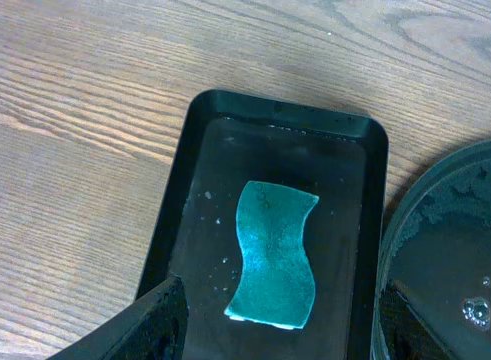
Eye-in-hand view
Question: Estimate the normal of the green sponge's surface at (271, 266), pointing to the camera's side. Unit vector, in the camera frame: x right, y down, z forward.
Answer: x=-0.08, y=-0.31, z=-0.95

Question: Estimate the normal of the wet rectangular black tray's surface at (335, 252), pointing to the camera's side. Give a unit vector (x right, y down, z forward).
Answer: x=-0.05, y=-0.29, z=-0.96

